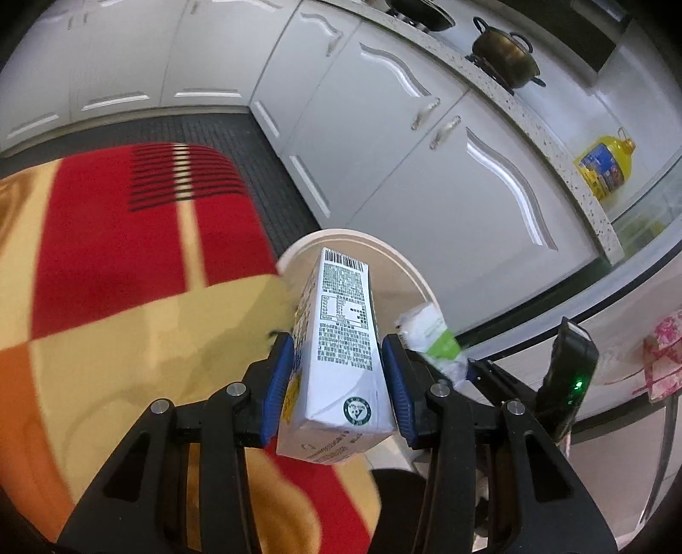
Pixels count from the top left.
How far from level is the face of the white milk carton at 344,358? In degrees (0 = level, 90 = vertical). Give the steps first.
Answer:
Normal (right, down, forward): x=0.33, y=-0.75, z=-0.57
Up: x=0.51, y=-0.48, z=-0.72
Result: 20°.
